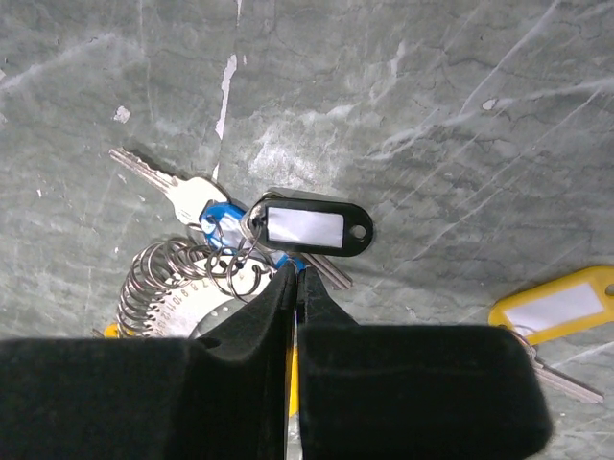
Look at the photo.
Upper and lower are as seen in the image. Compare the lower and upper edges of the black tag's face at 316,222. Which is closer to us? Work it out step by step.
Normal (right, down, forward): [-0.22, 0.40, -0.89]
Result: the upper edge
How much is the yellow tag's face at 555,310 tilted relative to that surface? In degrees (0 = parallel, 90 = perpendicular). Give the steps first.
Normal (right, down, forward): [-0.30, 0.43, -0.85]
Other normal: [-0.22, 0.40, -0.89]
Result: 5 deg
